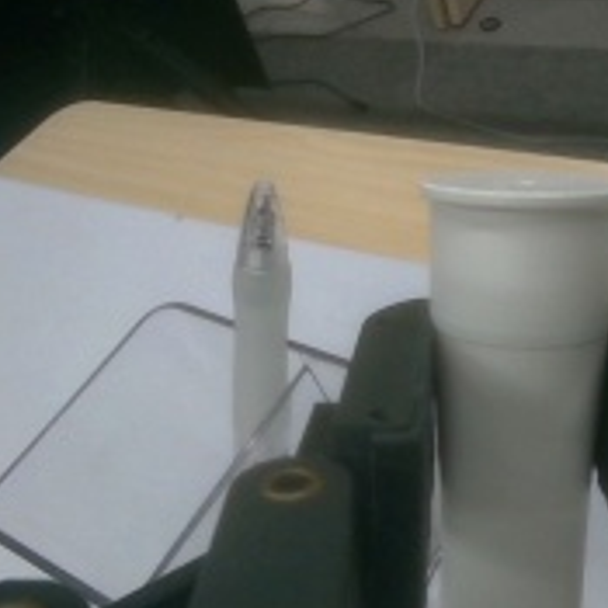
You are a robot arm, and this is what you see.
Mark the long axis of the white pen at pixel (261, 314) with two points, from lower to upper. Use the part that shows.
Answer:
(255, 446) and (267, 182)
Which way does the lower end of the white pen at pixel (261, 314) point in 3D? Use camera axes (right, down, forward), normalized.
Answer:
x=-0.07, y=0.86, z=0.51
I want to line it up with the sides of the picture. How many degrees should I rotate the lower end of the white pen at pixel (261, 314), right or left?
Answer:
Turn it right by 3°
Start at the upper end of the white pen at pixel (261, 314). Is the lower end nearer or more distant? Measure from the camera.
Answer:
More distant
